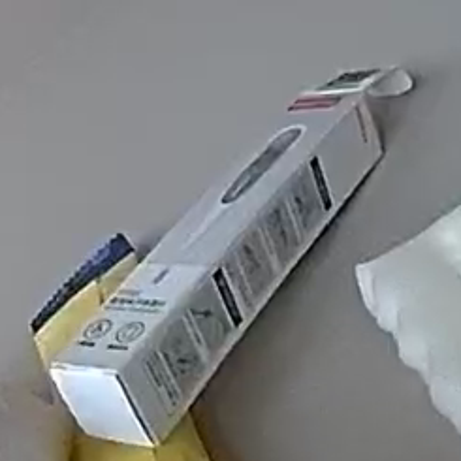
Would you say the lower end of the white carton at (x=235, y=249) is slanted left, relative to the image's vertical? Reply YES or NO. YES
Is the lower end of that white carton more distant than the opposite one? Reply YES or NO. NO
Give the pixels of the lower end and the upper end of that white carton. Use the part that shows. (x=88, y=434) and (x=392, y=70)
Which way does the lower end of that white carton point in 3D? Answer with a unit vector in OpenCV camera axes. x=-0.51, y=0.58, z=-0.63
